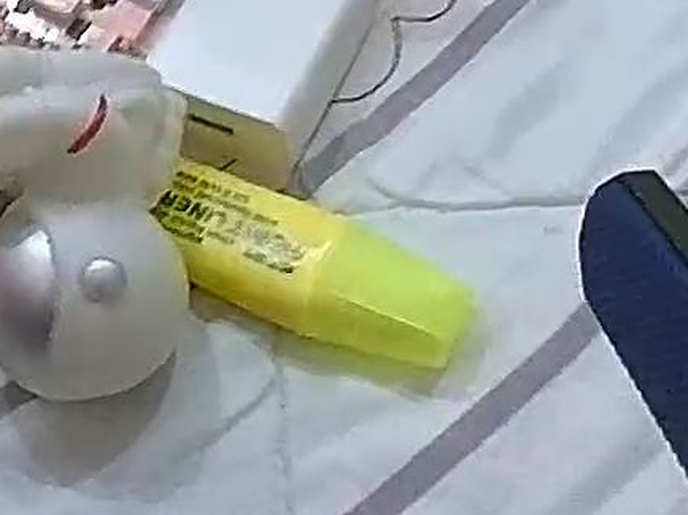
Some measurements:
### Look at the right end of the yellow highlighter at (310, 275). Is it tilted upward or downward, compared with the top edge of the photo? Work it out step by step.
Ends: right (464, 345); left (157, 200)
Result: down

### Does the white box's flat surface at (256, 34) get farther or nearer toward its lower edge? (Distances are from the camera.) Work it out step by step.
Normal (right, down, forward): [-0.02, -0.43, -0.90]
Result: nearer

